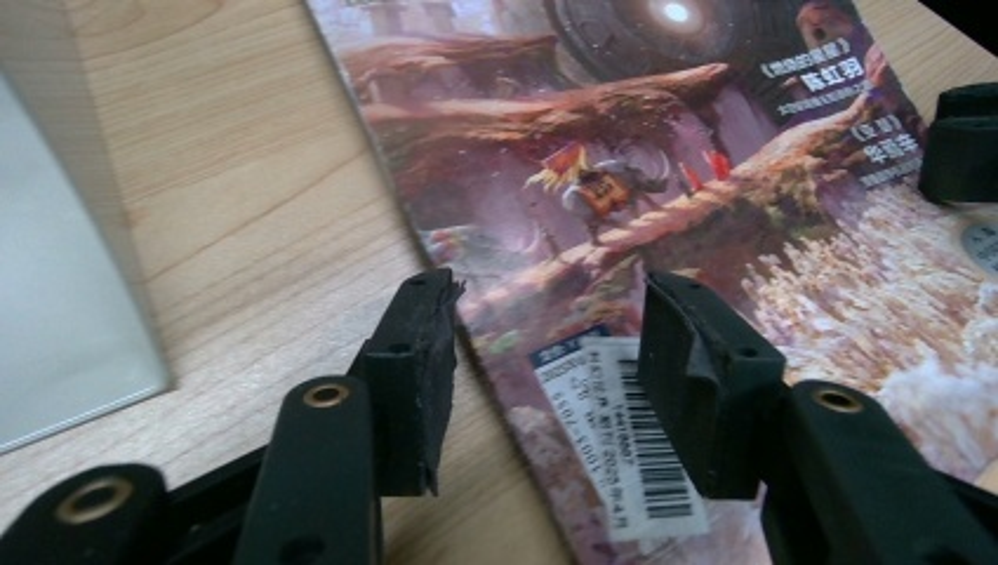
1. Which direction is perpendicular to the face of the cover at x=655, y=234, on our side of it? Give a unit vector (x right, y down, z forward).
x=0.21, y=-0.43, z=-0.88
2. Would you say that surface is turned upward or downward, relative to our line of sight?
Upward.
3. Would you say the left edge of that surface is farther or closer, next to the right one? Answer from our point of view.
Closer.
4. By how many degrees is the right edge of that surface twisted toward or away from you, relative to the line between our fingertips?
Away from me by 12 degrees.
